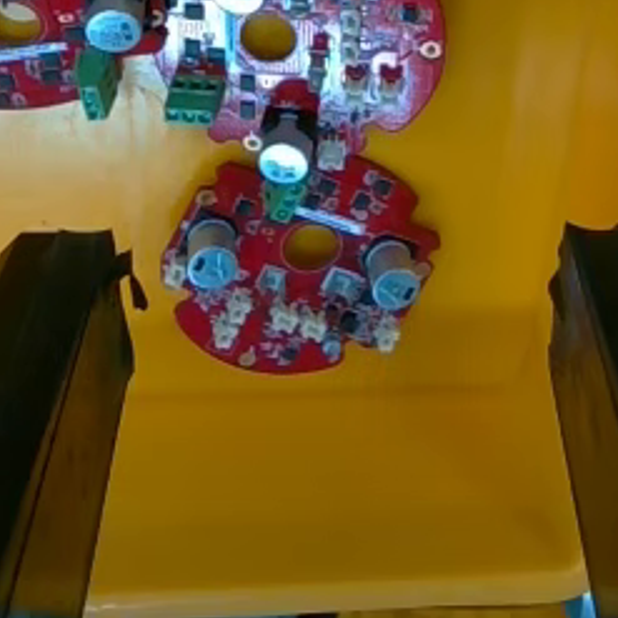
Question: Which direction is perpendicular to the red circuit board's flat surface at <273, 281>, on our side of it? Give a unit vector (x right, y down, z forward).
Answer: [0.13, 0.63, -0.76]

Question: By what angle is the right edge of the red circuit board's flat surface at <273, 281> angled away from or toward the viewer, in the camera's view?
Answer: 7 degrees away

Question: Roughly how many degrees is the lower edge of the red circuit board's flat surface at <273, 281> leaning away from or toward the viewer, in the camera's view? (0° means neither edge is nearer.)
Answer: 38 degrees away

